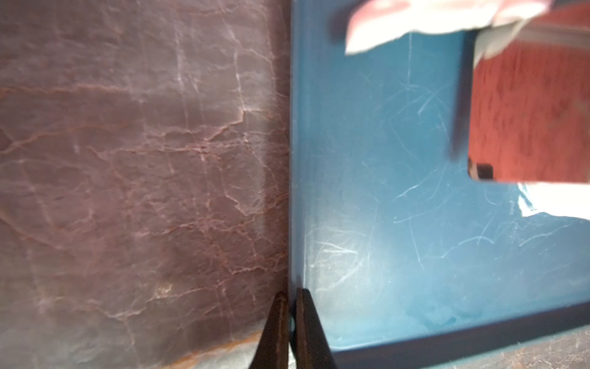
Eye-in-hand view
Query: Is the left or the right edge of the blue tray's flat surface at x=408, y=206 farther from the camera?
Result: The right edge
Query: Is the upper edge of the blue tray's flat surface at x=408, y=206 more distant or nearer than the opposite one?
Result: Nearer
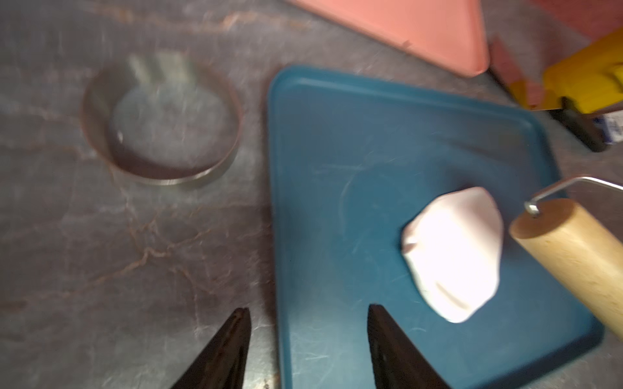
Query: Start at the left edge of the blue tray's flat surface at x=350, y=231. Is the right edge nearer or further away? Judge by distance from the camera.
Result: Further away
